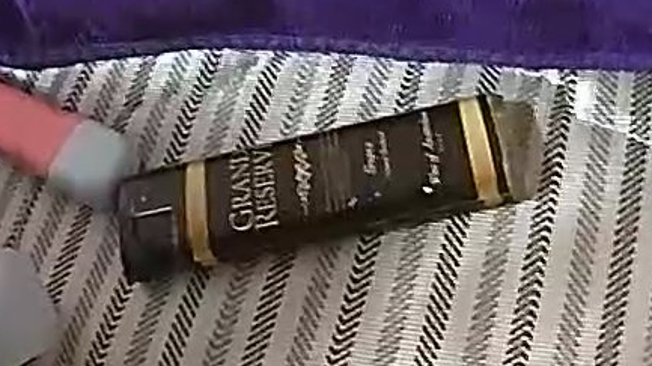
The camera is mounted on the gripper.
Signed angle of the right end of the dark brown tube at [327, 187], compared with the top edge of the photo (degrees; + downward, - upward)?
-14
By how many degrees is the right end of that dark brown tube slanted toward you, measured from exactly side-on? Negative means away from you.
7
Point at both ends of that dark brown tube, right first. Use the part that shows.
[537, 136] and [118, 238]
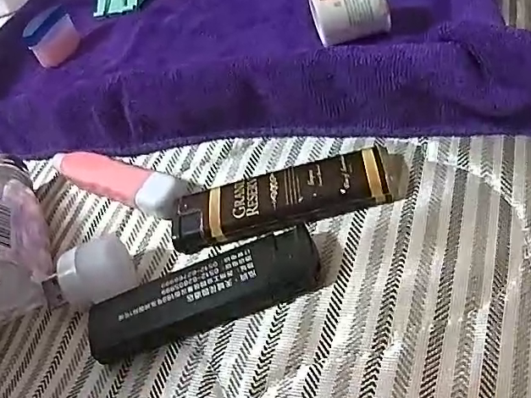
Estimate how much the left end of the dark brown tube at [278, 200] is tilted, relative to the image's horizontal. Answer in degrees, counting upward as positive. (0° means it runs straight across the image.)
-15
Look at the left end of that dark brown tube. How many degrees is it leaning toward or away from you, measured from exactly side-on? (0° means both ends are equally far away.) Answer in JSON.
{"direction": "away", "degrees": 8}
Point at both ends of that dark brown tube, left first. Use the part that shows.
[169, 232] and [388, 172]
